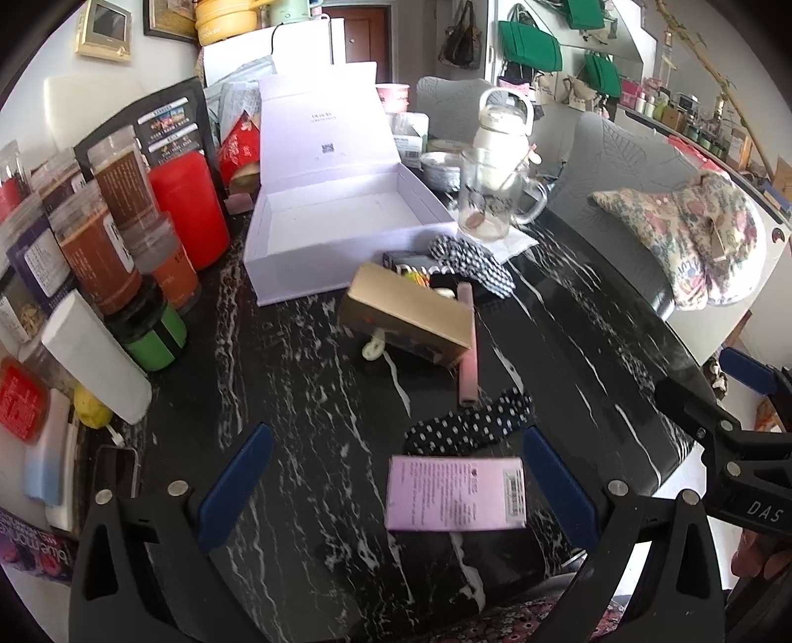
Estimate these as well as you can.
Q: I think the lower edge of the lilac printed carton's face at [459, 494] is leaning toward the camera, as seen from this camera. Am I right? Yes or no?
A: yes
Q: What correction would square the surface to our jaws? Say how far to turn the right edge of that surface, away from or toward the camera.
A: turn it away from the camera by 2°
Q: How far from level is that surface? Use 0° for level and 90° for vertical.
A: 1°
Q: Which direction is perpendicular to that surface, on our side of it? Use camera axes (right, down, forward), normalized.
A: x=-0.01, y=-0.66, z=-0.75
